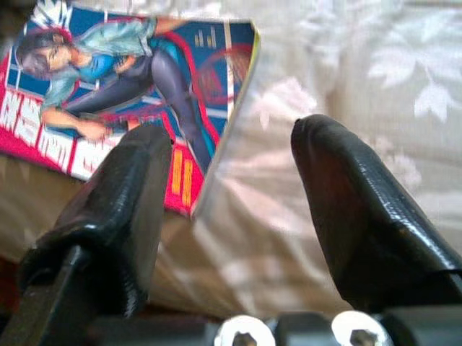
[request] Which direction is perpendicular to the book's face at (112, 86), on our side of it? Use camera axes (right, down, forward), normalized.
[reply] (-0.12, -0.33, -0.94)
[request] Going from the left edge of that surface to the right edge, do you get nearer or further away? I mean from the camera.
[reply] Nearer
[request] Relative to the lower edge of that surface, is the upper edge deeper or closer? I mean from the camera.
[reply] Deeper
